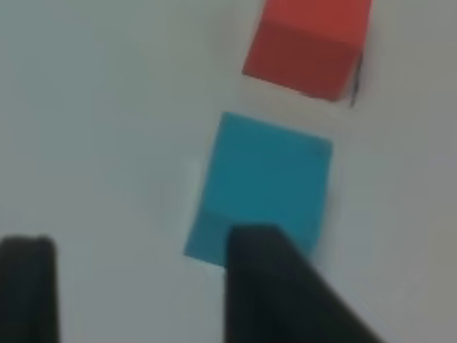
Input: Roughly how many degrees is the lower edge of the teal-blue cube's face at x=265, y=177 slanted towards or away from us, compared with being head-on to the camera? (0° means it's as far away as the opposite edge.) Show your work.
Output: Normal (right, down, forward): [0.20, -0.47, -0.86]
Result: 28° towards
